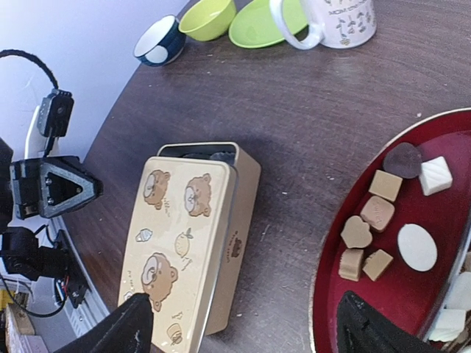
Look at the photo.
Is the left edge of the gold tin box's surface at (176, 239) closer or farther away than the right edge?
Farther away.
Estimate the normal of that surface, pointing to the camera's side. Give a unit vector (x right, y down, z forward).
[-0.52, -0.27, -0.81]
